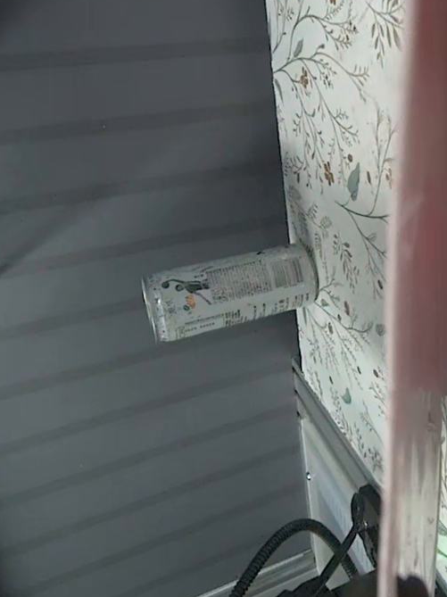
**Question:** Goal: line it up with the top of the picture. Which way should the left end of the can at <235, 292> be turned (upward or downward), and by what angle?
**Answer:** Turn it up by 14°.

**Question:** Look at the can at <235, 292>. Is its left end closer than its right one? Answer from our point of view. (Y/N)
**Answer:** Y

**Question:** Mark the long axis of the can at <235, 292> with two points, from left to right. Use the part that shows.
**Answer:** <147, 314> and <317, 271>

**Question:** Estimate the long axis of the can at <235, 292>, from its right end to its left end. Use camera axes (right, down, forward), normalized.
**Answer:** x=-0.96, y=0.23, z=-0.17

